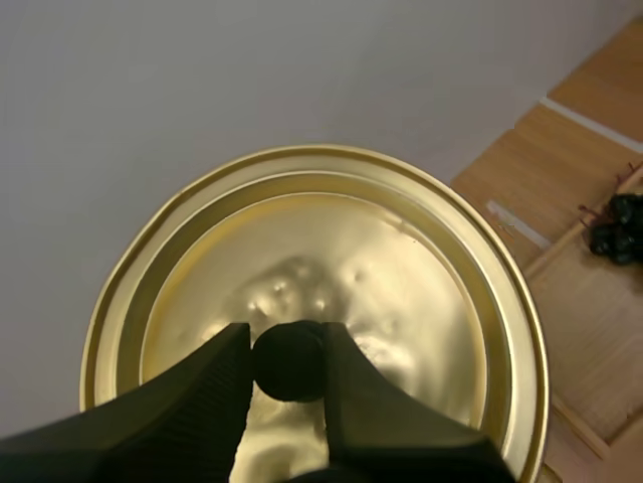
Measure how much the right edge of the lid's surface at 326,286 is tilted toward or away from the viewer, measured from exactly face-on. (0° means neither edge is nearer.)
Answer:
7° toward
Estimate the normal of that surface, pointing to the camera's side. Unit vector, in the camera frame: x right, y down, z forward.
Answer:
x=-0.13, y=-0.17, z=-0.98
